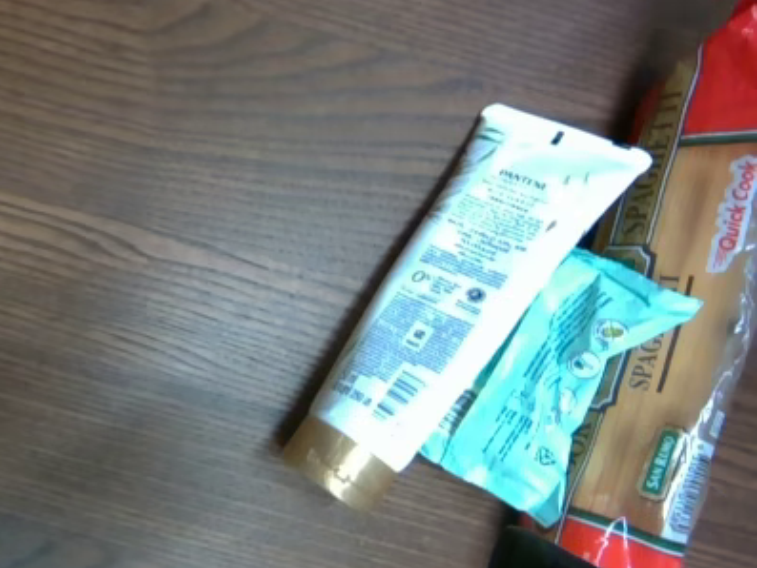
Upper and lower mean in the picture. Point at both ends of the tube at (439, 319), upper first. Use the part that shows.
(579, 123) and (321, 485)
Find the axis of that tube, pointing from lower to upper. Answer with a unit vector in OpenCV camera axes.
(0.52, -0.76, 0.38)
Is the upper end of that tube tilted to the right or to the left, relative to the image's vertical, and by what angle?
35° to the right
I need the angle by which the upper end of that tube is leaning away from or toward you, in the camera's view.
25° away from me
